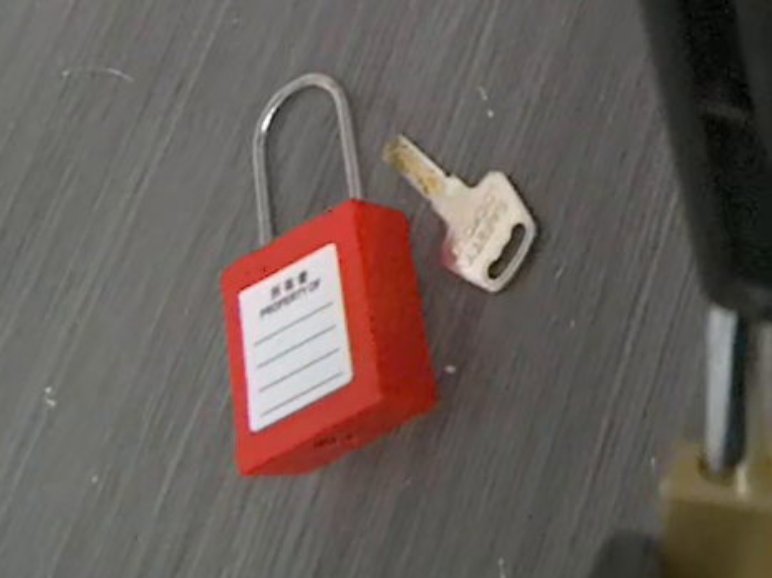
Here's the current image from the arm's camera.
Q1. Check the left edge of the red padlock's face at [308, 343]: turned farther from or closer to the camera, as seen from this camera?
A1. Farther from the camera

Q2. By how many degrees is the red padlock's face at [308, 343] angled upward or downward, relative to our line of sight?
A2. Upward by 9 degrees

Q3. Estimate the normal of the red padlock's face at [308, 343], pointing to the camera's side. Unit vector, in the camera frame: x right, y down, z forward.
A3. x=-0.64, y=-0.15, z=-0.75

